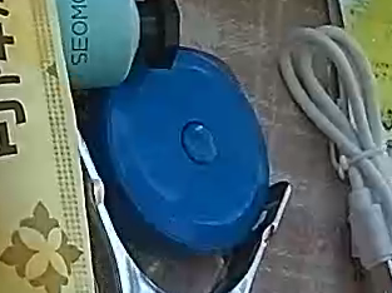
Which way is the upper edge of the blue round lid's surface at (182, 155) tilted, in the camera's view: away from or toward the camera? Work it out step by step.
Normal (right, down, forward): x=0.63, y=-0.30, z=-0.72
Result: away

